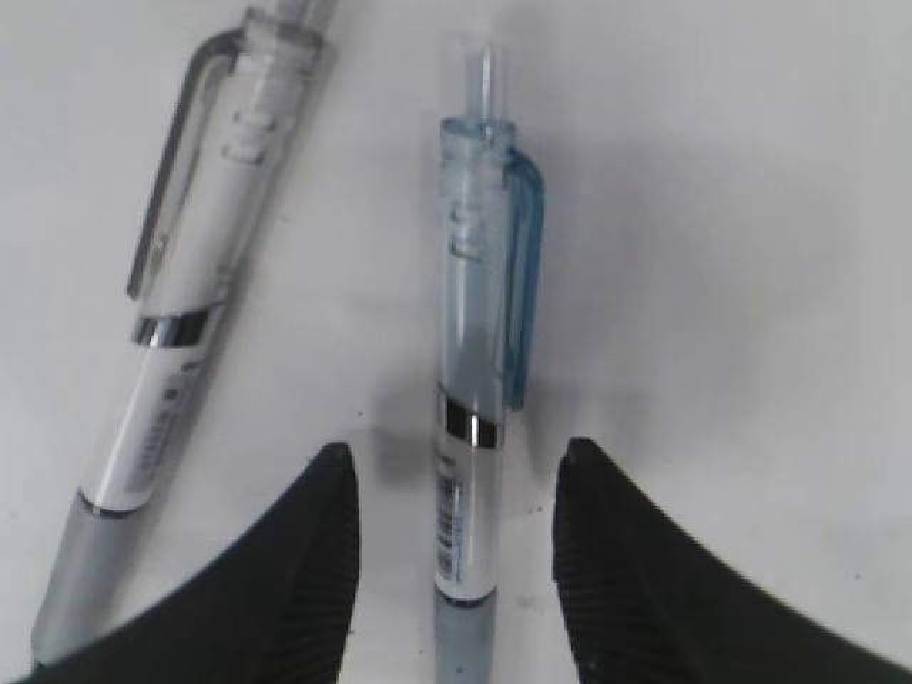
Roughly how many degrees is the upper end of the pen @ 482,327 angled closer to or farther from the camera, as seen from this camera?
Closer to the camera by 24°.
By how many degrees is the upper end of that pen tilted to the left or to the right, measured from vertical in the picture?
To the right by 3°.
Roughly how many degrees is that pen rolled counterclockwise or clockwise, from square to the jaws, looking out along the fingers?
Clockwise by 2°.
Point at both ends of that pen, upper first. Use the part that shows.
497,42 and 467,617
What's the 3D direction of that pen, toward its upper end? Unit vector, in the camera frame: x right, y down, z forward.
x=0.04, y=-0.93, z=-0.37
